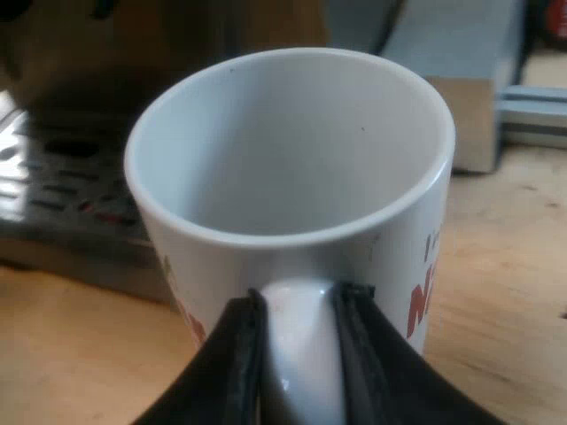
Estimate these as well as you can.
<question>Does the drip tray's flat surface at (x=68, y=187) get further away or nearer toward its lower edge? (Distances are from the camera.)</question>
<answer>nearer</answer>
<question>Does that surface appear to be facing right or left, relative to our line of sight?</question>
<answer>left</answer>
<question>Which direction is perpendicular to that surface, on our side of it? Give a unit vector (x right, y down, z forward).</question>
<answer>(-0.26, -0.66, -0.71)</answer>
